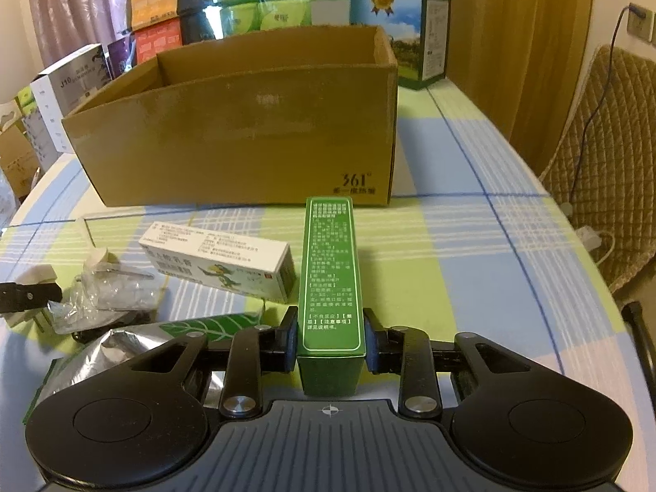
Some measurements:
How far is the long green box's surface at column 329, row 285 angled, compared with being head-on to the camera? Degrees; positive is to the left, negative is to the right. 2
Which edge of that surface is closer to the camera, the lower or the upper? the lower edge
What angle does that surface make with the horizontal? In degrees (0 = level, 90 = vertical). 1 degree
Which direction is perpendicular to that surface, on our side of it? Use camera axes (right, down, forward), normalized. [-0.03, -0.66, -0.75]
